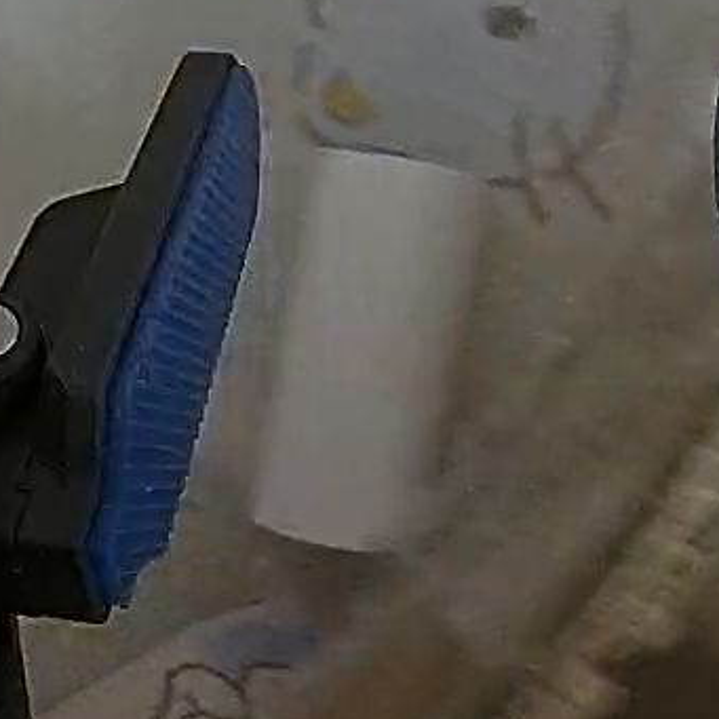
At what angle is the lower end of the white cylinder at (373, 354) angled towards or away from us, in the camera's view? away by 3°
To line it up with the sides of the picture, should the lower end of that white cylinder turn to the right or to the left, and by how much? turn it right by 11°
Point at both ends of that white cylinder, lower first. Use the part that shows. (336, 548) and (410, 158)
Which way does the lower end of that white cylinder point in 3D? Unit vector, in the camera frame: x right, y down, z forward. (-0.19, 0.98, 0.05)
